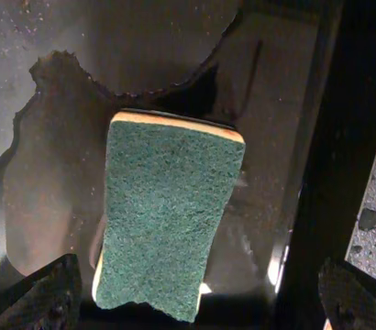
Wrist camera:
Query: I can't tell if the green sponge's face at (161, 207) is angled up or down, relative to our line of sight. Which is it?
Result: down
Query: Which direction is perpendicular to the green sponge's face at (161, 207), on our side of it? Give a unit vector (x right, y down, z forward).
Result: x=0.05, y=0.30, z=-0.95
